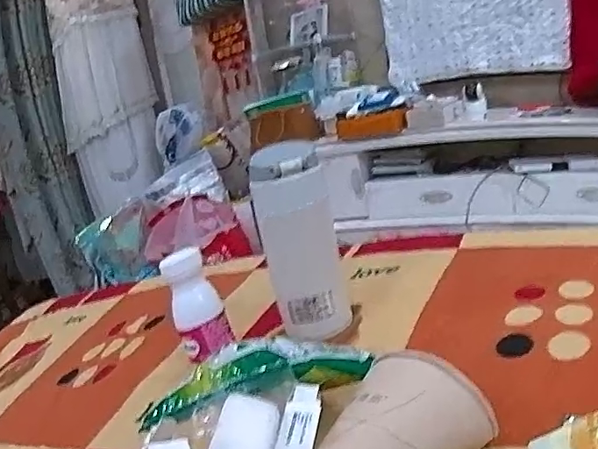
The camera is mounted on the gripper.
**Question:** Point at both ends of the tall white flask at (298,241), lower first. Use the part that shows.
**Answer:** (322,339) and (277,143)

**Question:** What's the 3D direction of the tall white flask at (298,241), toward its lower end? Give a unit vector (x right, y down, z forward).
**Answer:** x=0.23, y=0.94, z=0.23

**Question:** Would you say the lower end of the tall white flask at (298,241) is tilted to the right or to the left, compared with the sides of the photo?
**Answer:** Right

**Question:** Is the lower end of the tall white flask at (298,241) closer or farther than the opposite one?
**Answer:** Farther

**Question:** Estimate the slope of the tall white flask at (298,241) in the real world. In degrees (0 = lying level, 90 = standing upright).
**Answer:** 88 deg

